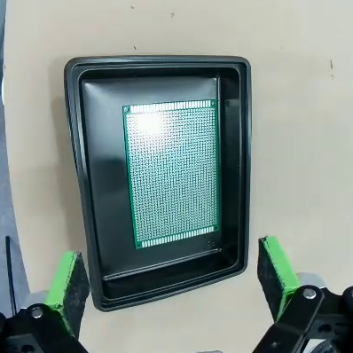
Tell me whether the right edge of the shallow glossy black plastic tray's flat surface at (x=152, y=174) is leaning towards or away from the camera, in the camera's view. away
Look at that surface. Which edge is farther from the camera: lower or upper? lower
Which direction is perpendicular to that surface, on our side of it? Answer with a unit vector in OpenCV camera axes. (0.39, 0.24, -0.89)
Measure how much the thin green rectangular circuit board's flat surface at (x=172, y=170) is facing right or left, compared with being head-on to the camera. 23 degrees right
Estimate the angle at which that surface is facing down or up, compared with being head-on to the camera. 14 degrees down
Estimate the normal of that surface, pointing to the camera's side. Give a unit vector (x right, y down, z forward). (0.39, 0.24, -0.89)
